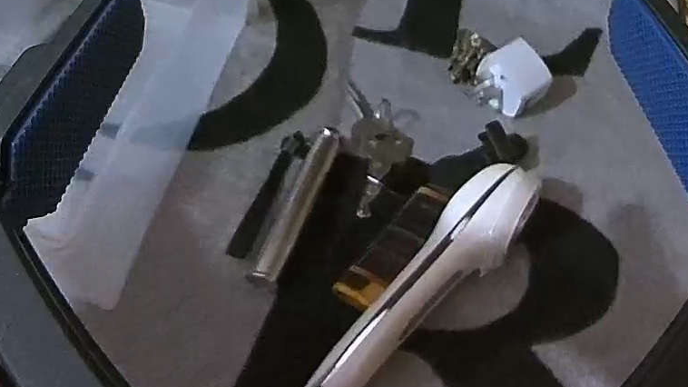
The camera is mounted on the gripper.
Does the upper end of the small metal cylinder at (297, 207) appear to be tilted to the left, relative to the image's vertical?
no
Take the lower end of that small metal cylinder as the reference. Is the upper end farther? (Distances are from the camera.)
yes
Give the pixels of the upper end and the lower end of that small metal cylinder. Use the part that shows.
(333, 129) and (259, 283)
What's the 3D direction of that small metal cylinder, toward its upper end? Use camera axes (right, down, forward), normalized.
(0.29, -0.77, 0.57)
